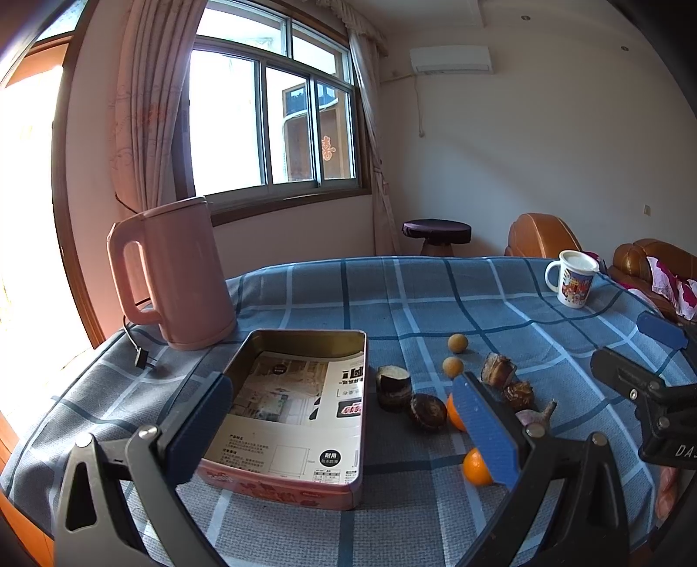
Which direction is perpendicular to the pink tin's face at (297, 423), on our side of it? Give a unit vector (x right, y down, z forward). [-0.05, -0.92, -0.38]
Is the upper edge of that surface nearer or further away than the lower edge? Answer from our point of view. further away
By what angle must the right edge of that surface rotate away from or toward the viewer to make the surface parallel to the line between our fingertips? turn it away from the viewer by 4 deg
